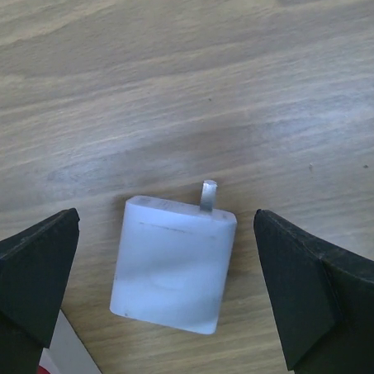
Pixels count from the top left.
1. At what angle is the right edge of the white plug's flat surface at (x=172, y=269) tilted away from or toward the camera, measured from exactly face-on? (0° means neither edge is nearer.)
7 degrees toward
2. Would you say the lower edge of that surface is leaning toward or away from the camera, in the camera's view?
Away
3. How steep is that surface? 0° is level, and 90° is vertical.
0 degrees
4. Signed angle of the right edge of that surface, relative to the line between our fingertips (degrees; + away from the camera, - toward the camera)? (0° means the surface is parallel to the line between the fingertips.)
-6
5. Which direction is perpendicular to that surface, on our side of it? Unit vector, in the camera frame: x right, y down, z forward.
(-0.08, 0.10, -0.99)
